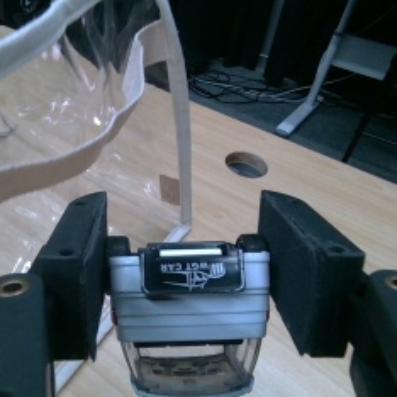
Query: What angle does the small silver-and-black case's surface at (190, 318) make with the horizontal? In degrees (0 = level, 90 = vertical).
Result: 56 deg
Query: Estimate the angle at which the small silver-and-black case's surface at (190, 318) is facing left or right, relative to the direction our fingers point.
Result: left by 2 deg
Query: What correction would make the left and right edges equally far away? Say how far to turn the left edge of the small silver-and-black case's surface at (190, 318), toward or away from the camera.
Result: turn it away from the camera by 4 deg
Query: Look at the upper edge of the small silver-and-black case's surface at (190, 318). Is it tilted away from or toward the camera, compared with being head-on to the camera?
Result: toward
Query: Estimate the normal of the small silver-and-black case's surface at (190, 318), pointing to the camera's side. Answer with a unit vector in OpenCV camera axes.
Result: x=0.09, y=0.15, z=-0.98
